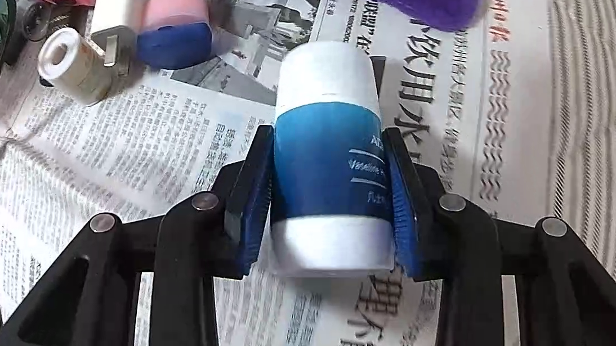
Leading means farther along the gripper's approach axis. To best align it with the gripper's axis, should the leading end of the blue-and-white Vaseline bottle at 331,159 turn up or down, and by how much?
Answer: Turn it 36 deg down
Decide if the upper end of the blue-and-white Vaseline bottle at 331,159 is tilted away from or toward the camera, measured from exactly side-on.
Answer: Away from the camera
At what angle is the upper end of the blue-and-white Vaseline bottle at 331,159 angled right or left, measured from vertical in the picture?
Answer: 2 deg left
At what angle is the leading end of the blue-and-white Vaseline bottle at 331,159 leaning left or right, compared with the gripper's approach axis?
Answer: 2 deg left
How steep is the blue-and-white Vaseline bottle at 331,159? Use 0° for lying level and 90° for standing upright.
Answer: 11 deg
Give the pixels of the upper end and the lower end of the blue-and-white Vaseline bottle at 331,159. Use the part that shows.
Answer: 328,41 and 335,275
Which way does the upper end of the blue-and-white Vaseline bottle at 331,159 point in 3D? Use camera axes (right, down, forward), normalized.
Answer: (0.00, -0.95, 0.31)
